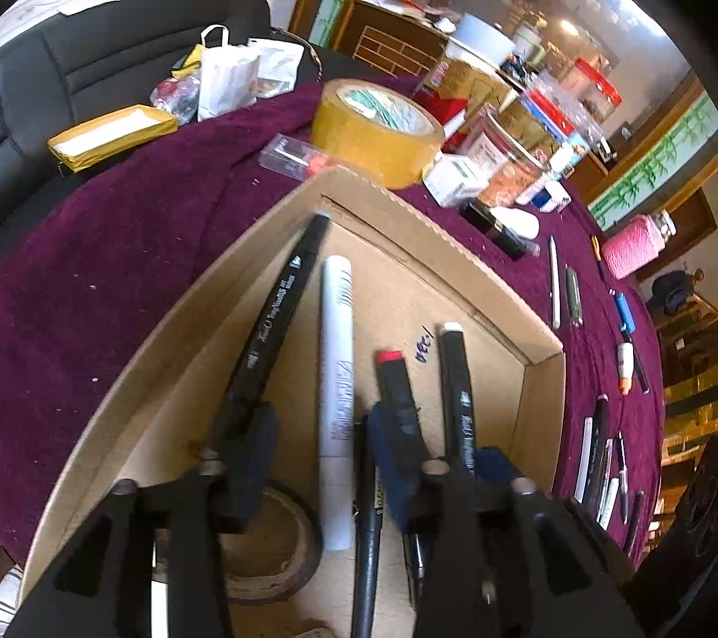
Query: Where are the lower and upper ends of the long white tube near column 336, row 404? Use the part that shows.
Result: column 333, row 550 and column 337, row 255
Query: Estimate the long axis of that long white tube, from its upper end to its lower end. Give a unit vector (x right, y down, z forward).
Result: [0.03, 0.90, -0.44]
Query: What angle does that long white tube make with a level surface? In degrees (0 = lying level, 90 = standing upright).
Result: 3°
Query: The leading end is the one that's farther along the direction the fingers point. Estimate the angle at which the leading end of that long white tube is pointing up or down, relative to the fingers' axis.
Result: Up by 51°
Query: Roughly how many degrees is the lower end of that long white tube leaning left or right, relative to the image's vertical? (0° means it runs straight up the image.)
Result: Left by 1°
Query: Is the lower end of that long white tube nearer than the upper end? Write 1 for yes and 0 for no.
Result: 1
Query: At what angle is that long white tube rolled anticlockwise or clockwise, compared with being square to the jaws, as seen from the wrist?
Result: Clockwise by 2°
